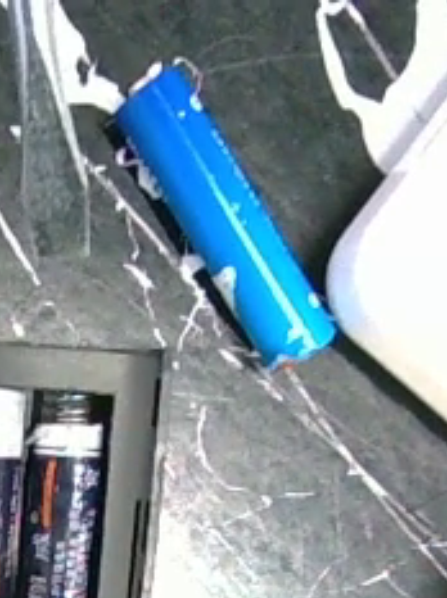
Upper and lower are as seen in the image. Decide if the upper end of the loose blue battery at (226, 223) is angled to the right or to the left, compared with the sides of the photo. left
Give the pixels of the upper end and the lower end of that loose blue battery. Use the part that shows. (142, 83) and (307, 357)
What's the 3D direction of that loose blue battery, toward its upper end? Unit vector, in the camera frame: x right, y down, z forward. [-0.54, -0.84, -0.04]
